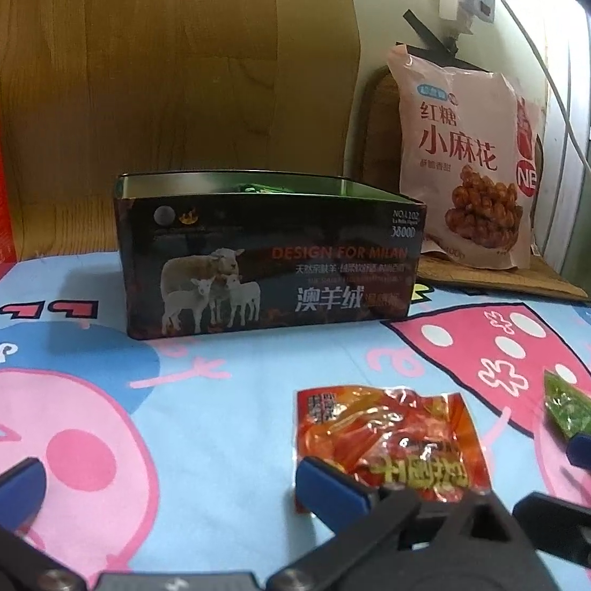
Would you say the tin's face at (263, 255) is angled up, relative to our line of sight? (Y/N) N
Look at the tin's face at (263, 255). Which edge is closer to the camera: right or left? the left edge
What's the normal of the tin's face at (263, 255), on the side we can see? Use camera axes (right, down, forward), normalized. (0.39, 0.40, -0.83)
